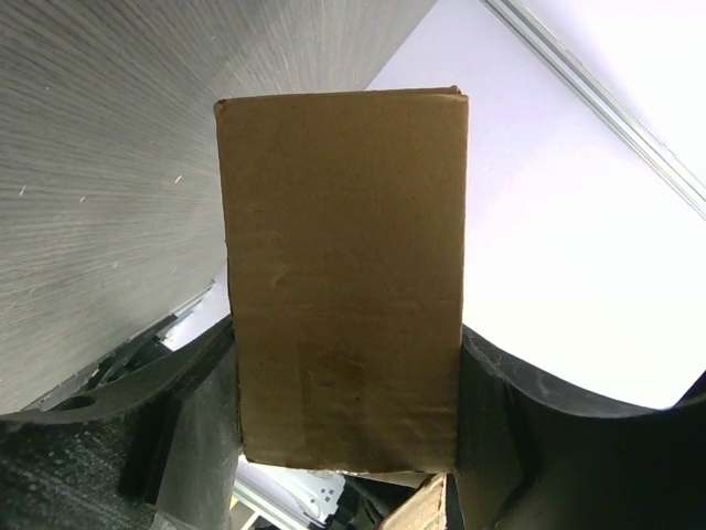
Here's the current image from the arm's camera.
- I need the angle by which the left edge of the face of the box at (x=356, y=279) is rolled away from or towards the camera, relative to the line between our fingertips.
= Away from the camera by 4 degrees
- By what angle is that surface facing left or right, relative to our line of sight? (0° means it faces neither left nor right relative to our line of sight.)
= Left by 4 degrees
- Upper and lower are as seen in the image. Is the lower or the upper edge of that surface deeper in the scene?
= The lower edge
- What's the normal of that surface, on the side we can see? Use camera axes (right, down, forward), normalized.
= [-0.07, 0.24, -0.97]
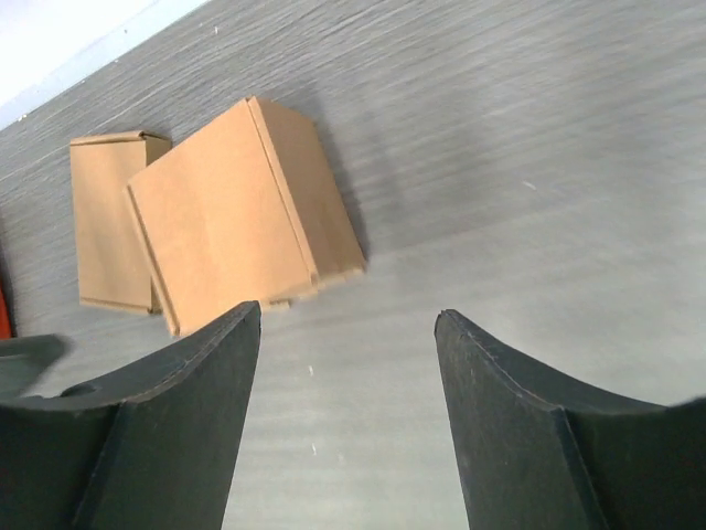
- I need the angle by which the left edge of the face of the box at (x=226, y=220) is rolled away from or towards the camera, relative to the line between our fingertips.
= Away from the camera by 25 degrees
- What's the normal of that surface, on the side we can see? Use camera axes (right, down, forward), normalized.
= [-0.42, 0.10, -0.90]
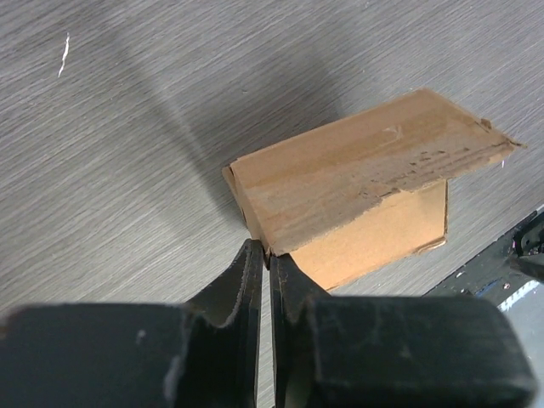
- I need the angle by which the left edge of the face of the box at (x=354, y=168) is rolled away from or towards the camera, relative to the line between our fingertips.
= Away from the camera by 11 degrees
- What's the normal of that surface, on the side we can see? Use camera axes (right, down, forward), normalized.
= [-0.19, -0.67, -0.71]
